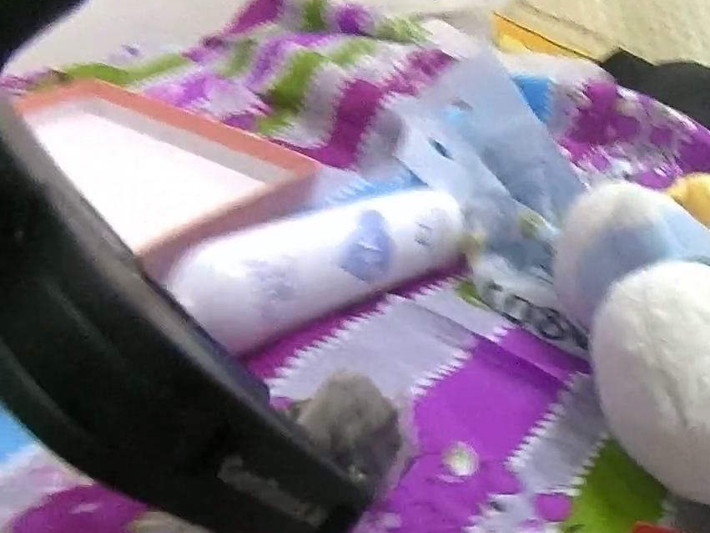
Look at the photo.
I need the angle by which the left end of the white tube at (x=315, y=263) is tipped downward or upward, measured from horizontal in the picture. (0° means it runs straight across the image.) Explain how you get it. Ends: left (x=172, y=317); right (x=463, y=219)
Result: 19° down
